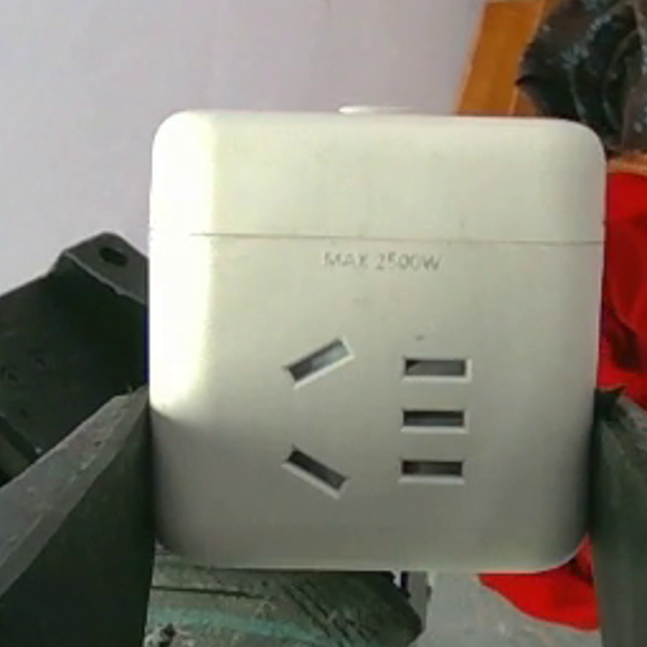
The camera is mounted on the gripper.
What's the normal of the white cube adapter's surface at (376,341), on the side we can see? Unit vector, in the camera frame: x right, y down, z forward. x=-0.03, y=0.12, z=-0.99
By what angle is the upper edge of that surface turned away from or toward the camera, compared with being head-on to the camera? Toward by 8°.
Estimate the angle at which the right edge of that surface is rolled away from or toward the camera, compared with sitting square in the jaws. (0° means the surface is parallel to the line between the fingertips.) Away by 2°.
